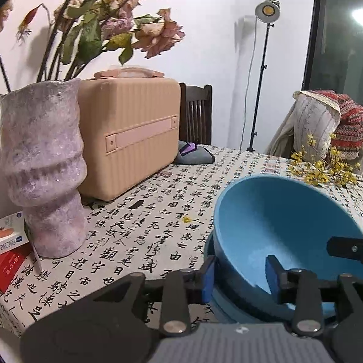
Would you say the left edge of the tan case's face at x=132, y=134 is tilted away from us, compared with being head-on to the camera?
nope
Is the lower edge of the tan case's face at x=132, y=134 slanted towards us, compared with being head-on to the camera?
nope
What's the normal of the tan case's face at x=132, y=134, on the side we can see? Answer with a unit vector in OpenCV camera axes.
[0.89, 0.19, -0.42]
